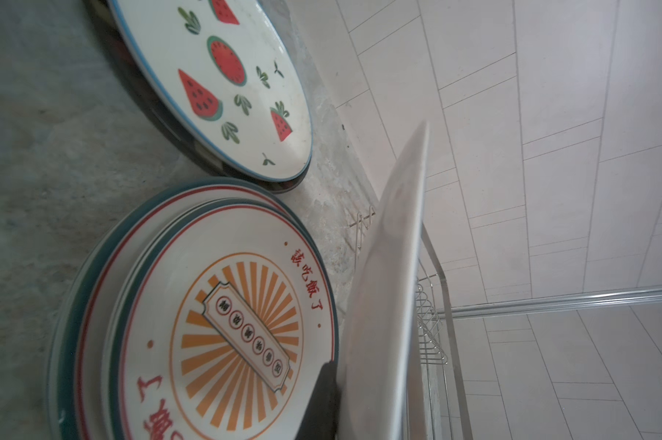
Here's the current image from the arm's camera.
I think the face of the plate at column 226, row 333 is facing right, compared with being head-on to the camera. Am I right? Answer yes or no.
yes
